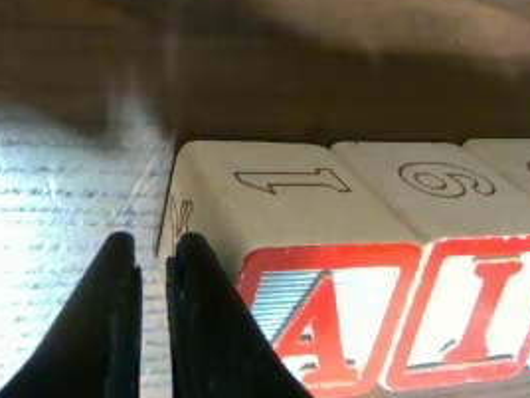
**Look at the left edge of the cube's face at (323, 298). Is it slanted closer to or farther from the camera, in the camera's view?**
Closer.

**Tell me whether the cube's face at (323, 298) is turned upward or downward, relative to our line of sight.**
Down.

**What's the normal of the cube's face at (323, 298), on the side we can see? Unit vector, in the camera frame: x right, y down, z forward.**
(0.37, 0.53, -0.76)

